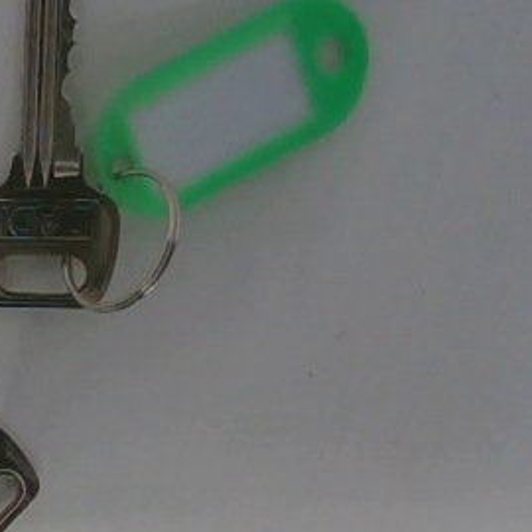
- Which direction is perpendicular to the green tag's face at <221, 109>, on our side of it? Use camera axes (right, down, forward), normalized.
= x=0.46, y=0.09, z=-0.88
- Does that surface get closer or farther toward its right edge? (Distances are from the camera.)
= Farther.
